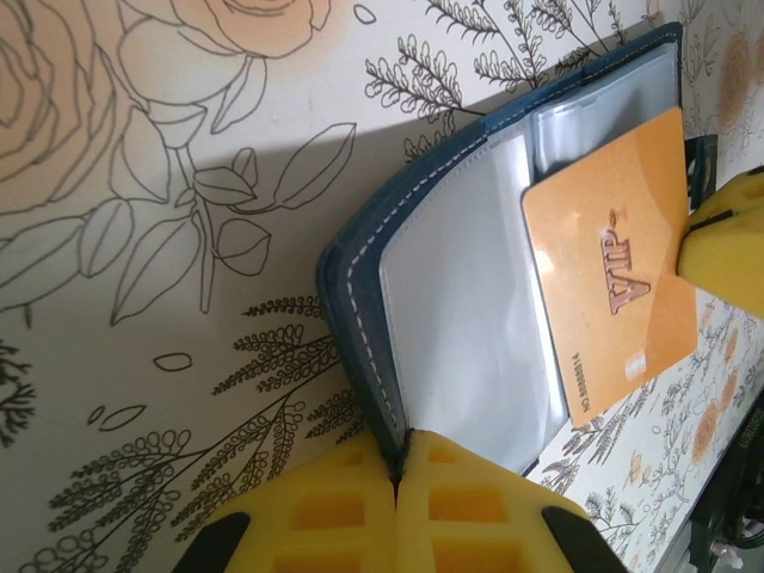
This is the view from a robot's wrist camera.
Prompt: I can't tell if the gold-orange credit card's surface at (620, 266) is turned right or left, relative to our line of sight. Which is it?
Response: Right

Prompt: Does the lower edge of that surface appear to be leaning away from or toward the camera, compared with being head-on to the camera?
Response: Away

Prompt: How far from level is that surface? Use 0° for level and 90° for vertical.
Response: 16 degrees

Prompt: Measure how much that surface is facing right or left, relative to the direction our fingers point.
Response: 24 degrees right

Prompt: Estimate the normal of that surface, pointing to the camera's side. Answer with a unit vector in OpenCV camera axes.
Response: (0.39, 0.29, -0.87)

